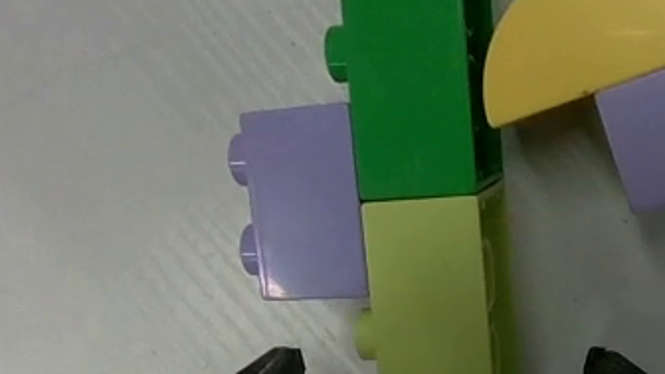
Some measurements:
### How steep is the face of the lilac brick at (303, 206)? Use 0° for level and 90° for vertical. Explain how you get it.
Normal (right, down, forward): (-0.35, 0.09, -0.93)
Up: (-0.35, 0.10, -0.93)
Result: 1 degree

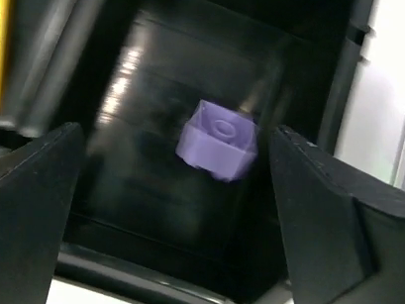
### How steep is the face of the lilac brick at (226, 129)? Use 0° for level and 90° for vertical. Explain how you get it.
Normal (right, down, forward): (0.17, -0.01, -0.99)
Up: (0.19, -0.01, -0.98)
Result: 1 degree

